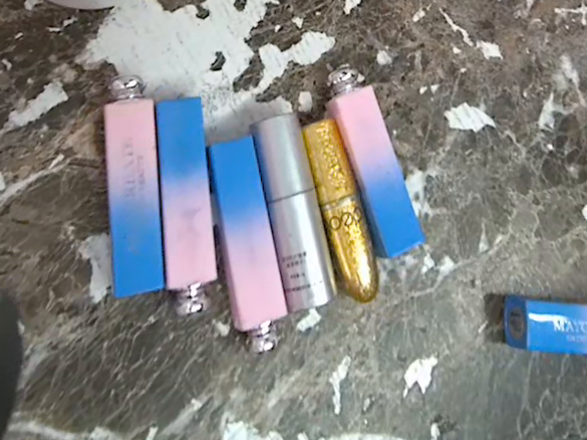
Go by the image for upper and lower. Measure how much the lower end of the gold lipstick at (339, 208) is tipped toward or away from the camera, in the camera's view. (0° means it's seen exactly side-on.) away from the camera by 4°
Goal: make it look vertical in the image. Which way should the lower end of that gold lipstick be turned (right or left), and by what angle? turn it left by 14°
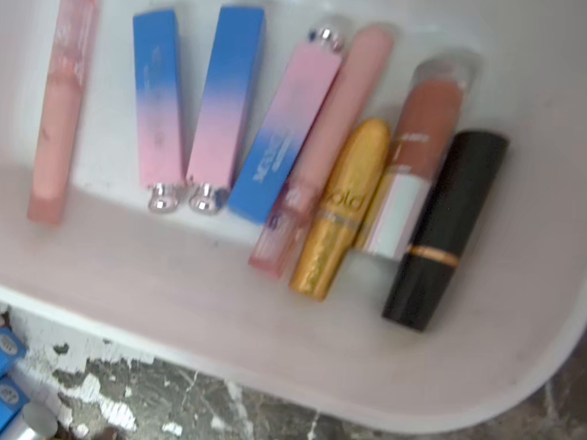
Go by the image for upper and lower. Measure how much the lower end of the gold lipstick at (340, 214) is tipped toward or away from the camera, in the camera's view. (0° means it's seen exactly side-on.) toward the camera by 6°
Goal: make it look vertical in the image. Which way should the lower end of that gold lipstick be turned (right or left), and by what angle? turn it right by 22°
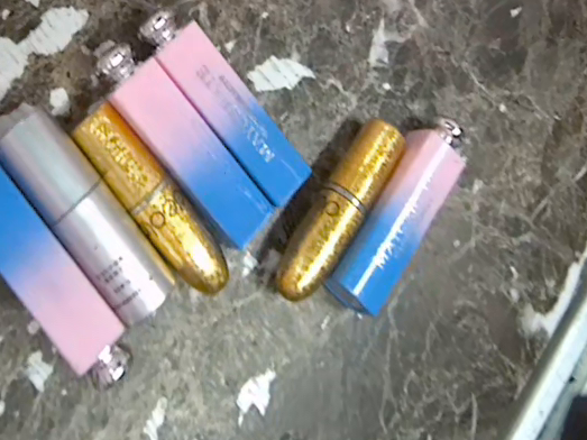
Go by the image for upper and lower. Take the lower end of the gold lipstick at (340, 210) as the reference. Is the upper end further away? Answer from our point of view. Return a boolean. true
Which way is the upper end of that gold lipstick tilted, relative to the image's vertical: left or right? right
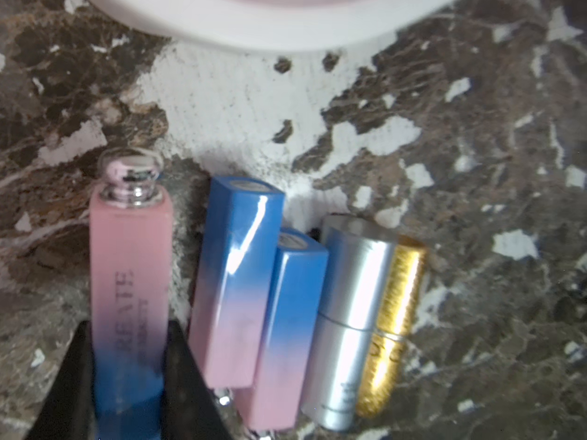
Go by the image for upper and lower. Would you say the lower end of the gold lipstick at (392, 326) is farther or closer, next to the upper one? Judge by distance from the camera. farther
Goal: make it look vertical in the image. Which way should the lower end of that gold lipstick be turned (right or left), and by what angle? turn it right by 14°
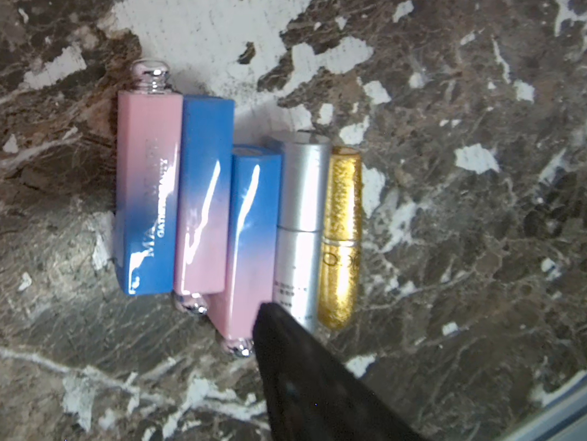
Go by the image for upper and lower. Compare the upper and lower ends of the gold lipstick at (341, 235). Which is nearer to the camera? the upper end
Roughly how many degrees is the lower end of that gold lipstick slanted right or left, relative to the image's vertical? left by 3°
